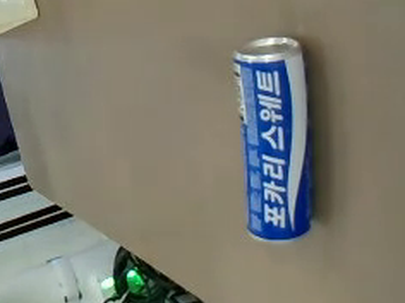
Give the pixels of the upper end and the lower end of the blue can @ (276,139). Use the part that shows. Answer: (263,38) and (281,240)
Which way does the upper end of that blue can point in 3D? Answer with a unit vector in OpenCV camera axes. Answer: [-0.12, -0.93, -0.35]
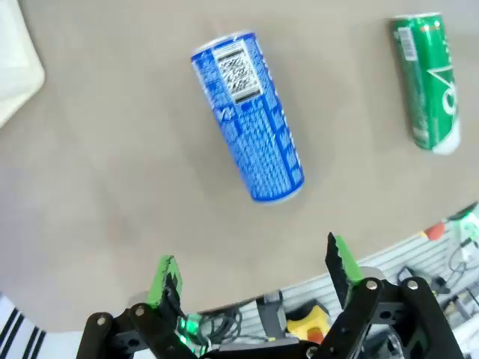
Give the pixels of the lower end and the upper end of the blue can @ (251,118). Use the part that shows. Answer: (280,200) and (220,37)
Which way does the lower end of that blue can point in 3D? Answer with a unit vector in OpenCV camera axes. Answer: [0.35, 0.84, 0.41]
